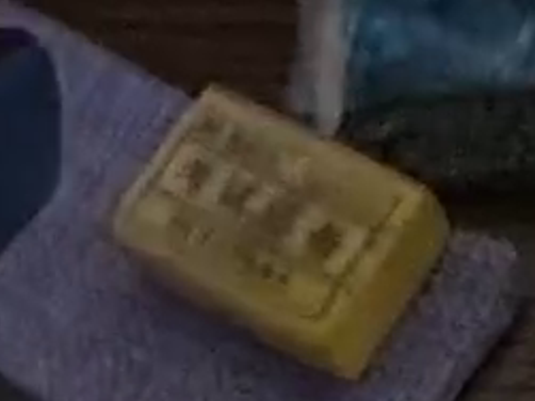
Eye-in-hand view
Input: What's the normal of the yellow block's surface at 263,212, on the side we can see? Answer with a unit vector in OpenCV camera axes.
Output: x=-0.33, y=-0.46, z=-0.83
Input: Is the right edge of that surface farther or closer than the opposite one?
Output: Closer.
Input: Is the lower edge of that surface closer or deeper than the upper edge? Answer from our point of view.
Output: Closer.
